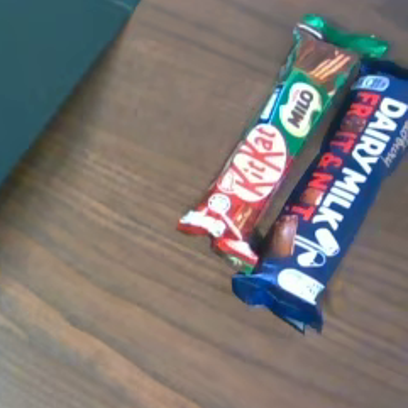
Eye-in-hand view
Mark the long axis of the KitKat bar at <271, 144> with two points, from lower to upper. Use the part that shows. <202, 249> and <350, 25>
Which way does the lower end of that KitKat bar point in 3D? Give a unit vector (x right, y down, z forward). x=-0.50, y=0.84, z=-0.22
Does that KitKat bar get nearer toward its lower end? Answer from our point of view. yes
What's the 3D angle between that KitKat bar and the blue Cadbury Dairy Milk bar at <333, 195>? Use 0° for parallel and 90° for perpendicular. 4°
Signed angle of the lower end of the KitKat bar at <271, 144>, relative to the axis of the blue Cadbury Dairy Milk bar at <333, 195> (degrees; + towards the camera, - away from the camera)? 0
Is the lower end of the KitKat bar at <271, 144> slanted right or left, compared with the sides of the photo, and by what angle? 33° left
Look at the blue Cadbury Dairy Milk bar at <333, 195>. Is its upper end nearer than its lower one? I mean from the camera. no
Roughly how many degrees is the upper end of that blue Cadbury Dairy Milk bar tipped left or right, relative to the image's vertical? 28° right
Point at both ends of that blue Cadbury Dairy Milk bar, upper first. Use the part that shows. <403, 64> and <270, 316>
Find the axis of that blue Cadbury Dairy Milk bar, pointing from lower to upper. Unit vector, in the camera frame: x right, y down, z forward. x=0.43, y=-0.88, z=0.22
